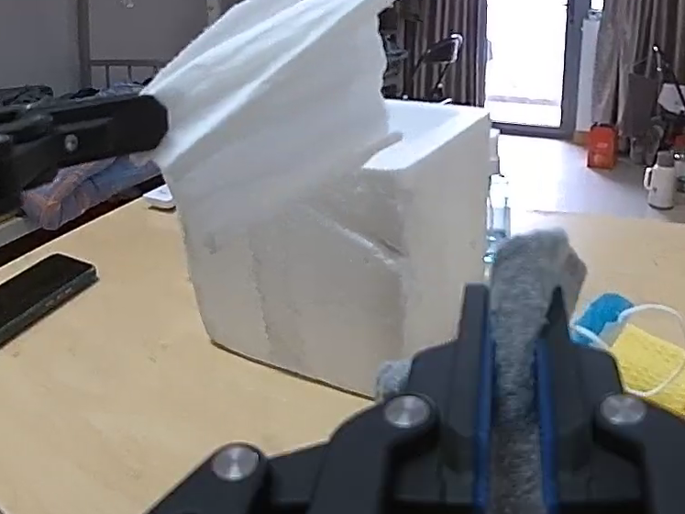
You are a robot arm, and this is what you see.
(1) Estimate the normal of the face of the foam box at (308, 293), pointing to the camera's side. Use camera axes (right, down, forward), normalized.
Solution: x=-0.49, y=0.42, z=-0.76
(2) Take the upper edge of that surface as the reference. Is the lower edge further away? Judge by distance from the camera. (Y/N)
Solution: Y
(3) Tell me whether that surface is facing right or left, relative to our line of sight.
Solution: left
